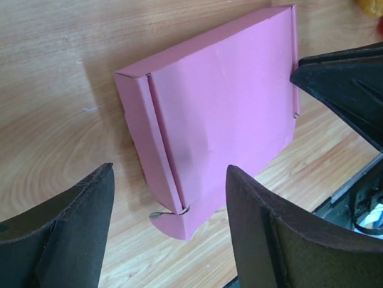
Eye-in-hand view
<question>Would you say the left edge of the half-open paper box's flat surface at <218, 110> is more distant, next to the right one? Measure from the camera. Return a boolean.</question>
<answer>false</answer>
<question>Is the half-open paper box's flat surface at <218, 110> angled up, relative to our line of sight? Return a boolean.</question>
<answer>false</answer>
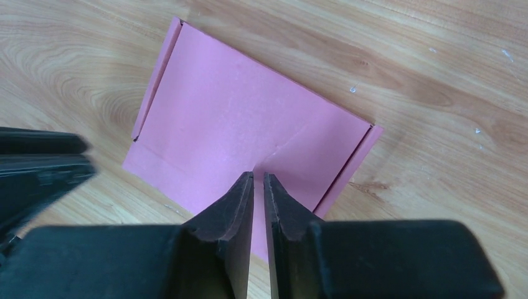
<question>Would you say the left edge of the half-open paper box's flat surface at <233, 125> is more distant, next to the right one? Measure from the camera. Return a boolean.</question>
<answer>true</answer>
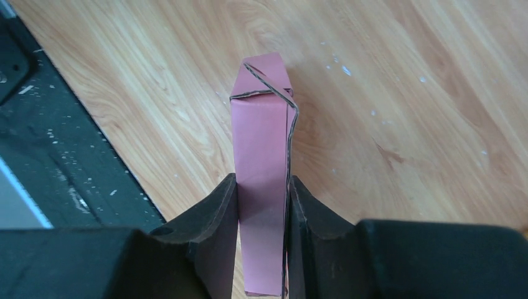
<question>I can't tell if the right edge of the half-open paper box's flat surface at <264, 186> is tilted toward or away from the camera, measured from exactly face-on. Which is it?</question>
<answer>toward</answer>
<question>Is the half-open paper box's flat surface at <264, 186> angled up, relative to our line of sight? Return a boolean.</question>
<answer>false</answer>
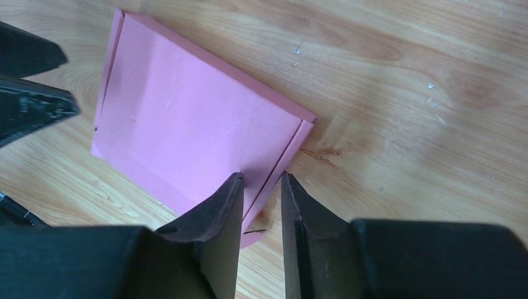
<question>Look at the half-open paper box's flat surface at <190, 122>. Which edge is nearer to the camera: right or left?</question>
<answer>right</answer>
